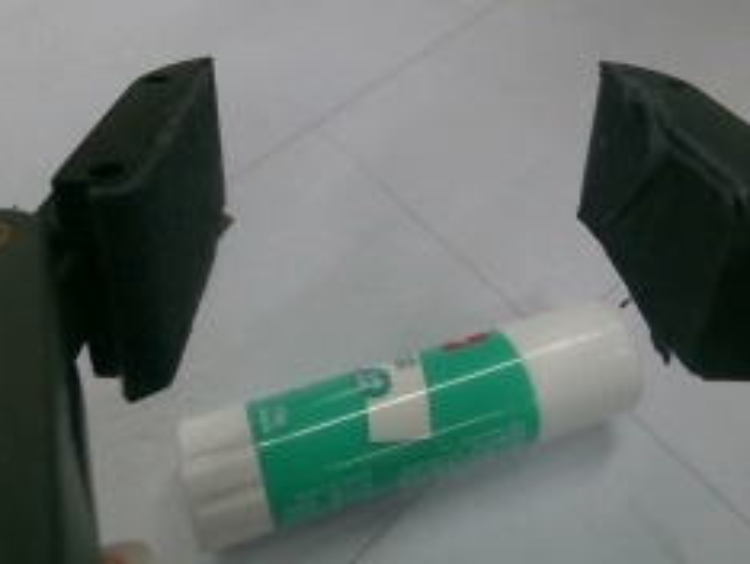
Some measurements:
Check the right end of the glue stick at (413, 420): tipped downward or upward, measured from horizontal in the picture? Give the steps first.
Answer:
Ends: right (633, 343); left (187, 498)
Result: upward
